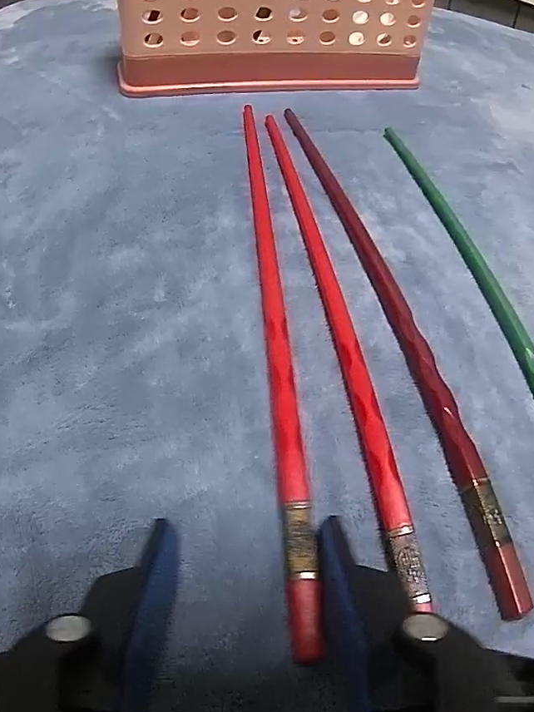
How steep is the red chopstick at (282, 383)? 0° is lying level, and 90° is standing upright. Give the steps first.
Ends: upper (246, 105); lower (310, 663)
Axis, lower to upper (right, down, forward): [-0.08, -0.82, 0.57]
Up: [0.08, -0.58, -0.81]
Result: 0 deg
